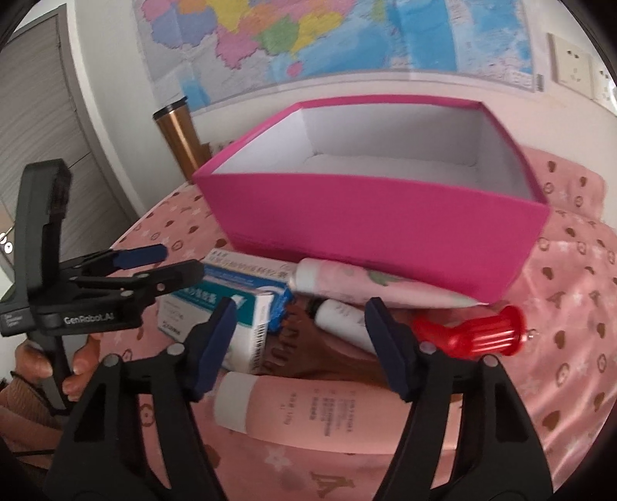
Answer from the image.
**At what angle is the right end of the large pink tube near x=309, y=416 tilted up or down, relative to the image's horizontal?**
Down by 8°

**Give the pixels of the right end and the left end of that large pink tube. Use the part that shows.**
x=408, y=420 and x=213, y=393

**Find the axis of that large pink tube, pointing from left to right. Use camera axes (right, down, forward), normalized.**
x=0.98, y=0.05, z=-0.18

